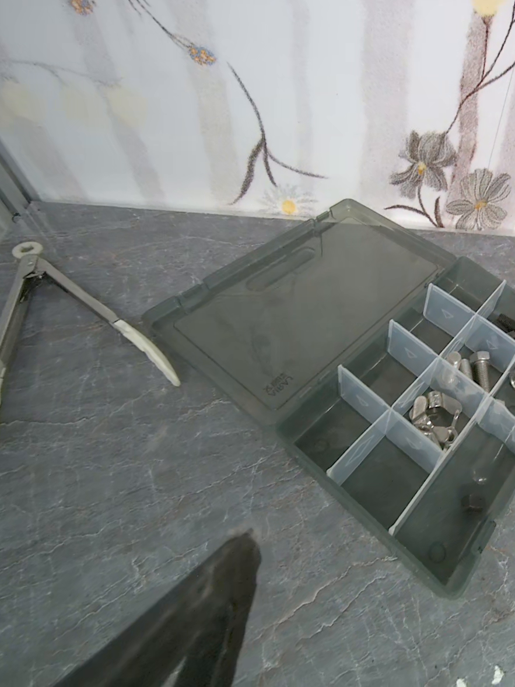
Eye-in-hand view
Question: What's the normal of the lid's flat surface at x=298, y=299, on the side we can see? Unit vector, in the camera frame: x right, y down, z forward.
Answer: (-0.16, -0.59, -0.79)

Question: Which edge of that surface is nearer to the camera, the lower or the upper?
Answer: The lower edge.

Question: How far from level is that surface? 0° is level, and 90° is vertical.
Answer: 1°.

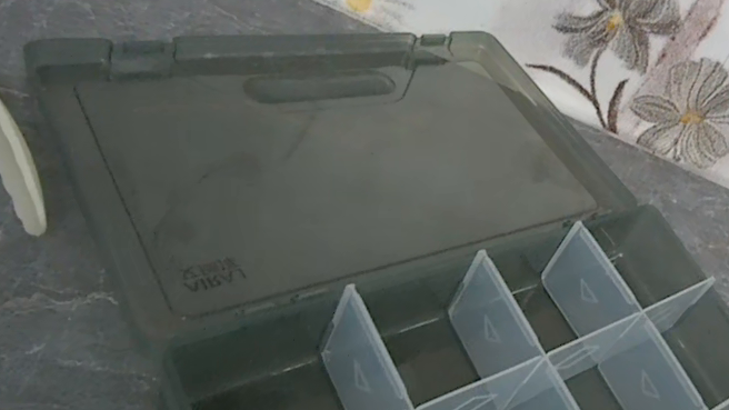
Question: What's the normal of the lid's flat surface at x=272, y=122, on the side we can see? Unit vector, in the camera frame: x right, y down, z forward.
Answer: (0.29, -0.62, -0.73)

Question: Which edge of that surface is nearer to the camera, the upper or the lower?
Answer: The lower edge.

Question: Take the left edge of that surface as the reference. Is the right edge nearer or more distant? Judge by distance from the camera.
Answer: More distant.

